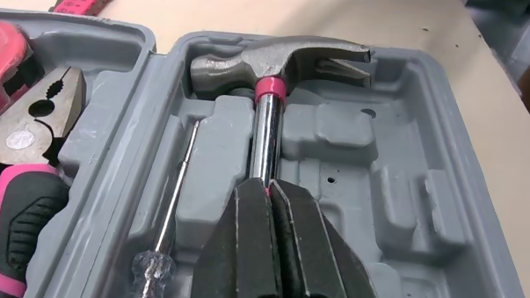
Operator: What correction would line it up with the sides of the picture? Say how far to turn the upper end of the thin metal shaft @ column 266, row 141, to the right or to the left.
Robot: turn it to the left by 8 degrees
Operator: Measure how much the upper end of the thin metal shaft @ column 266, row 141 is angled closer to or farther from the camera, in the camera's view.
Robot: farther from the camera by 37 degrees
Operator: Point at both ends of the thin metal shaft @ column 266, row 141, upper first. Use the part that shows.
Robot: column 273, row 94 and column 260, row 186
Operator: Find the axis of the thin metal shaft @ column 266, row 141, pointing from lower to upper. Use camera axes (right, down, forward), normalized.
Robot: [0.12, -0.81, 0.58]
